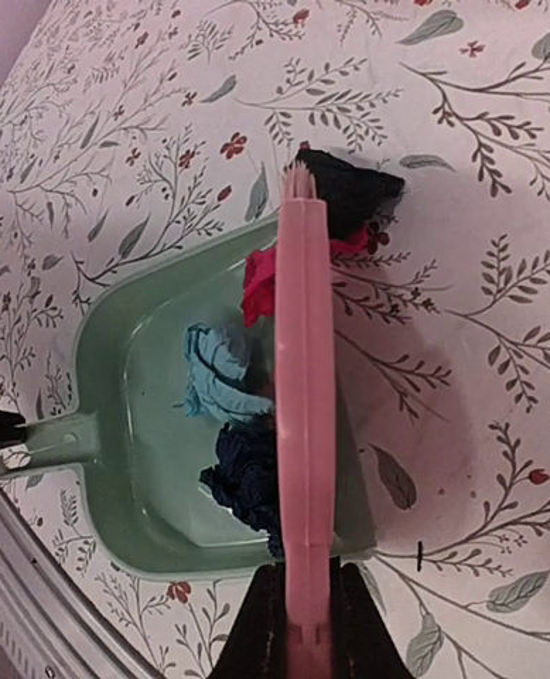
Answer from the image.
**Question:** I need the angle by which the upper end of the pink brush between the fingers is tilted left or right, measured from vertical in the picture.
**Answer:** 0°

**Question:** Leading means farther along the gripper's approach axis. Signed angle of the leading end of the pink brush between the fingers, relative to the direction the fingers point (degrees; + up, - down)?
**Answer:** 54

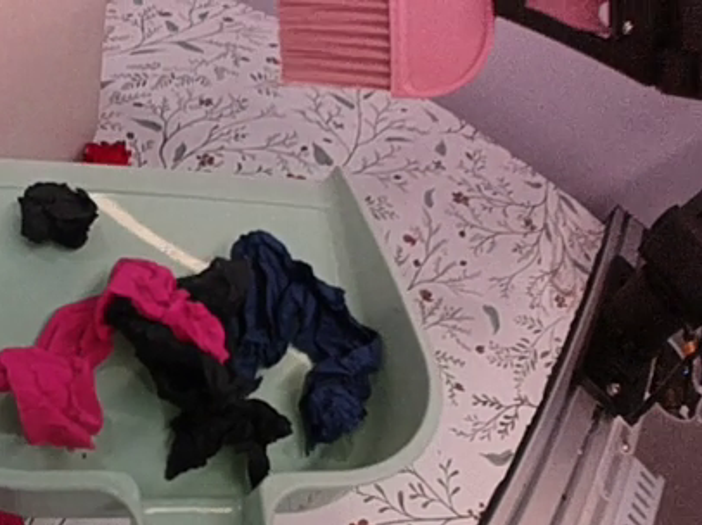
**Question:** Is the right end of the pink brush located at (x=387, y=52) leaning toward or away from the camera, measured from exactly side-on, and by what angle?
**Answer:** 10° toward

